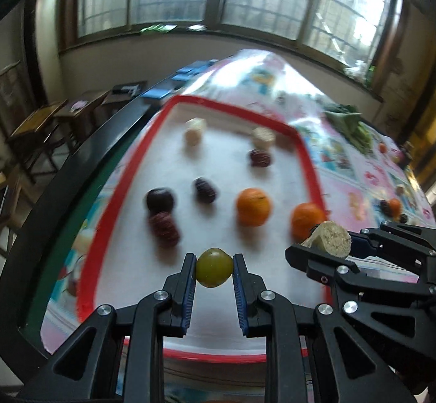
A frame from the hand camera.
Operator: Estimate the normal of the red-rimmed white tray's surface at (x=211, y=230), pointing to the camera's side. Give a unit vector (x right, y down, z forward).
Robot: [0.21, -0.55, -0.81]
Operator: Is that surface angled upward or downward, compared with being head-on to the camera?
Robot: up
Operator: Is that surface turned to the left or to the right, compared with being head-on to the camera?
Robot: right
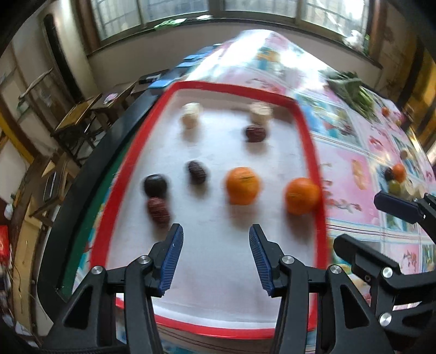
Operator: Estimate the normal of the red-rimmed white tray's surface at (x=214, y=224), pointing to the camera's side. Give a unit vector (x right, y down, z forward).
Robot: [0.01, -0.52, -0.86]
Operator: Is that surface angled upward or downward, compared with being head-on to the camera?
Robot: up
